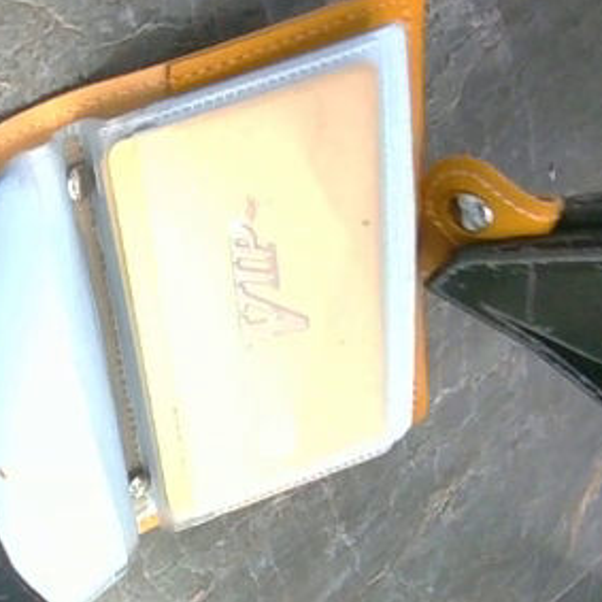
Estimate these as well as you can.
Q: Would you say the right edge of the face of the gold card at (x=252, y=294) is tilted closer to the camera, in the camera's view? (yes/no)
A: No
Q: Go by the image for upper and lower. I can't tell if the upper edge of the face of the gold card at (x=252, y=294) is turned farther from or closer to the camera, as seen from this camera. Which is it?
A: Closer to the camera
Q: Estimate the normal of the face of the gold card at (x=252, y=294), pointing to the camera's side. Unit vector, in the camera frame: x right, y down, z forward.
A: [0.58, 0.32, -0.75]
